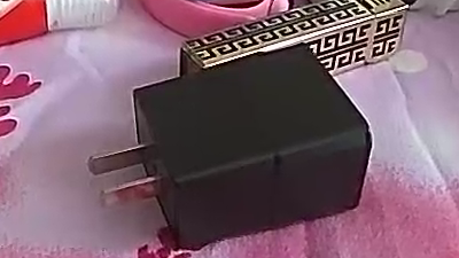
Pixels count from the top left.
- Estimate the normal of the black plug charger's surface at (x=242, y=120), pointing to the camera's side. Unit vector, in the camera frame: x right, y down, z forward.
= x=-0.02, y=-0.70, z=-0.71
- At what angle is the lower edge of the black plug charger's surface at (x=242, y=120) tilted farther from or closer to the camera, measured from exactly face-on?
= 45° closer to the camera.
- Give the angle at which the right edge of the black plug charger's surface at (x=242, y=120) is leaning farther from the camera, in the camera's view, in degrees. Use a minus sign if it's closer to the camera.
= -1
